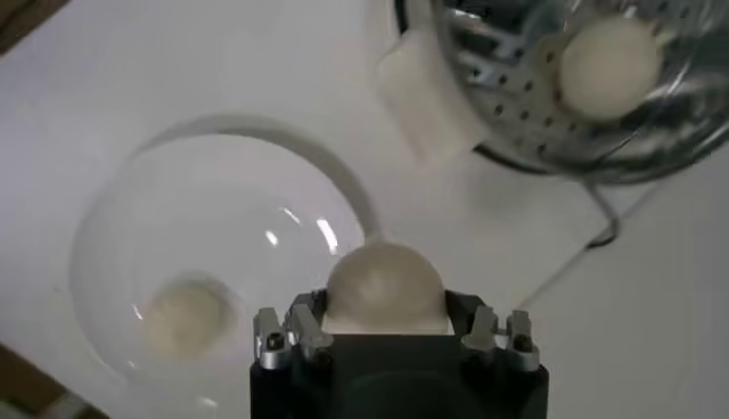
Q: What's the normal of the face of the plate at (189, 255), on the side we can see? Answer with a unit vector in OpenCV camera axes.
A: (0.23, 0.21, -0.95)
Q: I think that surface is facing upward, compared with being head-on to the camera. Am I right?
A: no
